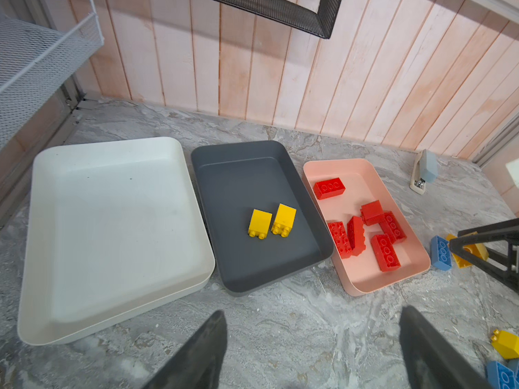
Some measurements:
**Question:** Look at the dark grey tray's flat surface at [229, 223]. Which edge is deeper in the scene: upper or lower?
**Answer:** upper

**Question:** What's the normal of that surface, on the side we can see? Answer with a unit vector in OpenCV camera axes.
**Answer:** [0.12, -0.61, -0.78]

